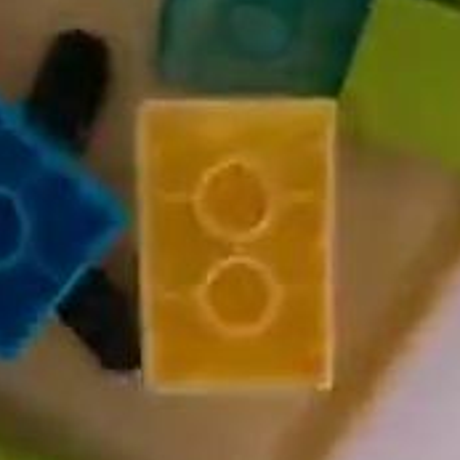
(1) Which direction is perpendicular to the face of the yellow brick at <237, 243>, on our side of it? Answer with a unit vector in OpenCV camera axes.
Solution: x=-0.06, y=0.06, z=-1.00
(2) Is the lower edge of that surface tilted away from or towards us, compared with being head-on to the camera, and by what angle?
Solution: 4° away.
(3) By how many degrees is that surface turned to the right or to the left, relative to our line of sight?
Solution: 3° left.
